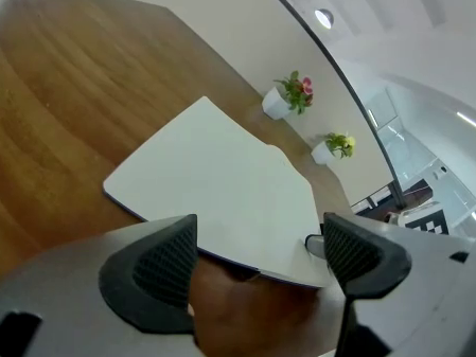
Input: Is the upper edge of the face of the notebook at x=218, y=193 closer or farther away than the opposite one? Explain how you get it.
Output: Normal (right, down, forward): [0.60, -0.48, -0.64]
Result: Farther away
